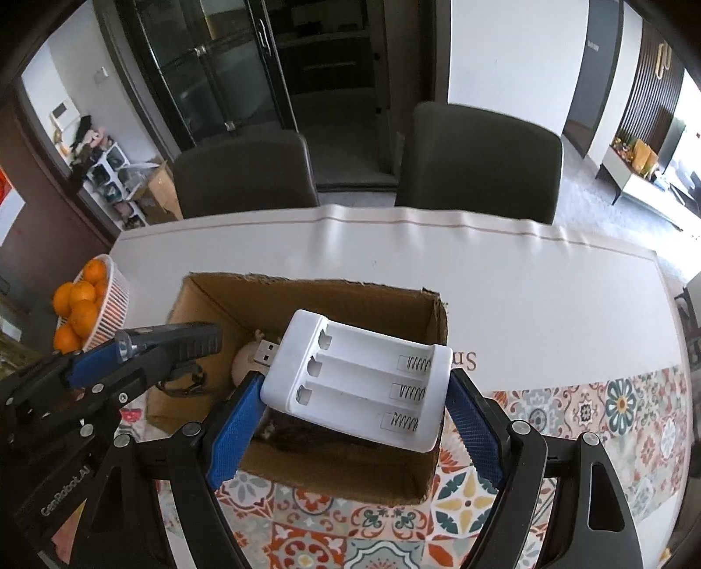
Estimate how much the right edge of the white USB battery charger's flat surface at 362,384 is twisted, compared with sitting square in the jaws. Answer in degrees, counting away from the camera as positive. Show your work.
Normal (right, down, forward): x=-0.03, y=-0.56, z=-0.83
Line between the fingertips: x=1.00, y=0.00, z=-0.01
Result: -1

